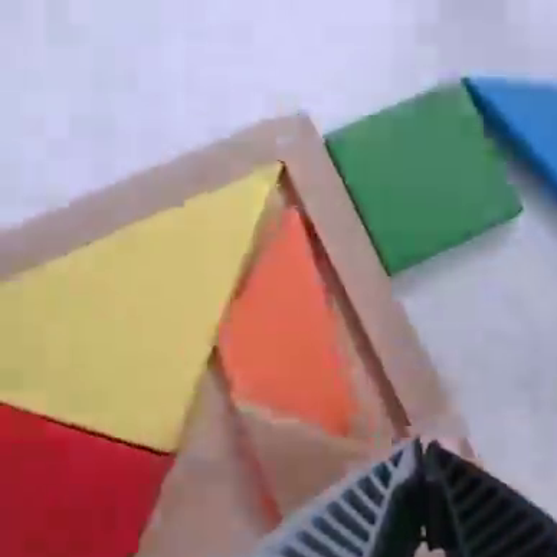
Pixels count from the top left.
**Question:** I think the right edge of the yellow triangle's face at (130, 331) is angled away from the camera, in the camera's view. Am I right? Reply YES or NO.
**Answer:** NO

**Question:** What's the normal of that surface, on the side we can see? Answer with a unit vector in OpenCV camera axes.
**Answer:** [-0.13, -0.10, -0.99]

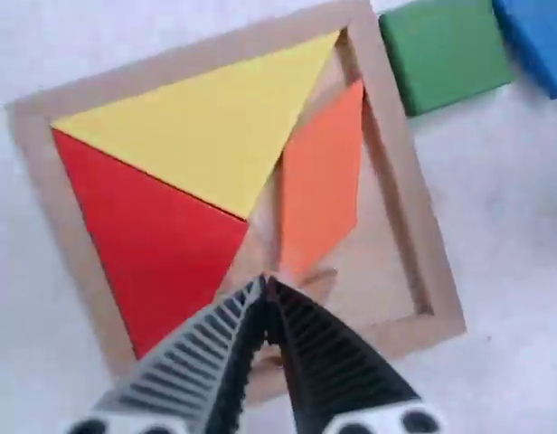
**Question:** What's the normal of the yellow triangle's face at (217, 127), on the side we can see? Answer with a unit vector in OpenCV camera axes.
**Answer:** [0.06, 0.14, -0.99]

